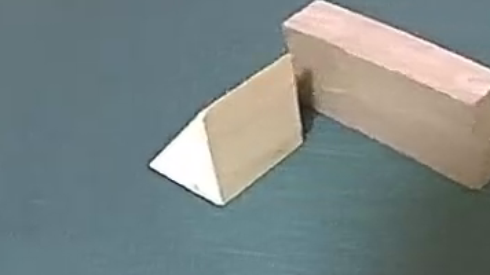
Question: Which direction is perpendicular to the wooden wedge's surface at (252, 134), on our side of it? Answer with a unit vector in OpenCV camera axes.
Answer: [0.69, 0.35, -0.64]

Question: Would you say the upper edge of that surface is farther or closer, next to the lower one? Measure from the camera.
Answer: closer

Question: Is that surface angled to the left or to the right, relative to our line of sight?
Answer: right

